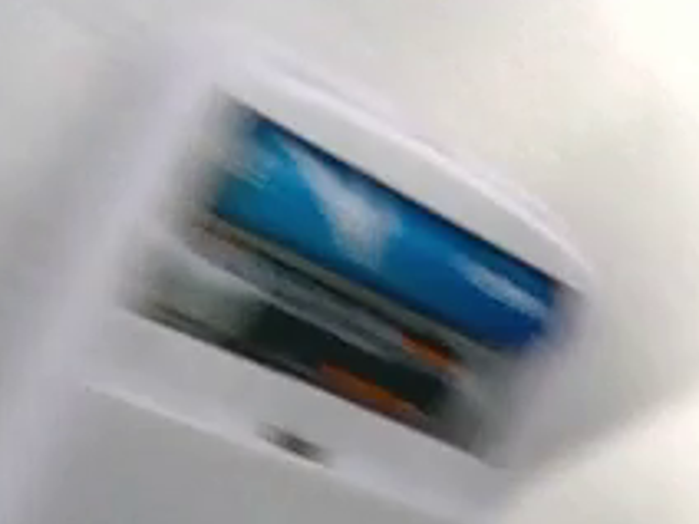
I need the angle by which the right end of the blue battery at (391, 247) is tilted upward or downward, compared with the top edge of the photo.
28° down
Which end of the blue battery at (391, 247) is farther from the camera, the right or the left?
right
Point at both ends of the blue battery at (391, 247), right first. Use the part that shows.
(550, 332) and (224, 157)
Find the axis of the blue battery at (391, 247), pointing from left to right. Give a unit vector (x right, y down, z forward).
x=0.80, y=0.40, z=0.44
